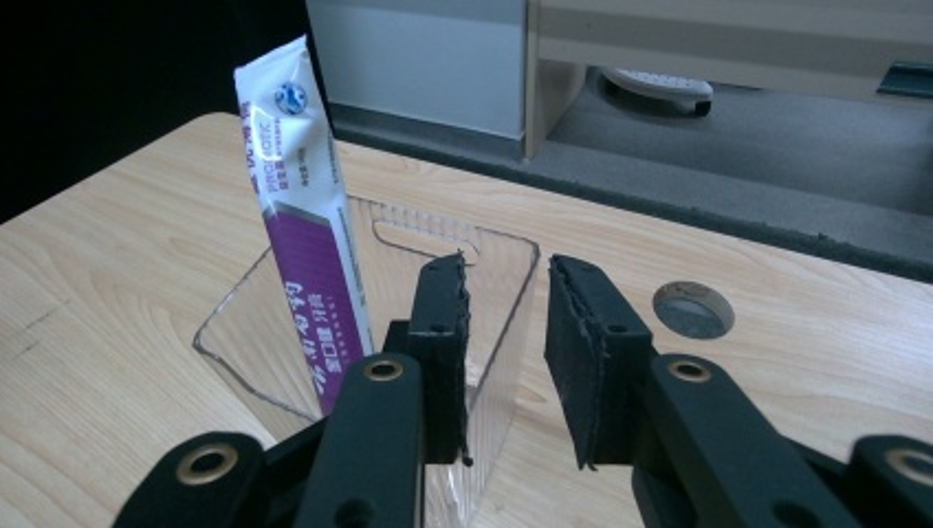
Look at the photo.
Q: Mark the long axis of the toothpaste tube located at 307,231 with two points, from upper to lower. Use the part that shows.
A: 259,39 and 351,405
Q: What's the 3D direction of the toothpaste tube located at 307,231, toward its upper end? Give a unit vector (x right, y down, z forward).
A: x=-0.18, y=-0.96, z=-0.20
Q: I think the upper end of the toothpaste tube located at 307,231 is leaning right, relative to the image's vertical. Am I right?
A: no
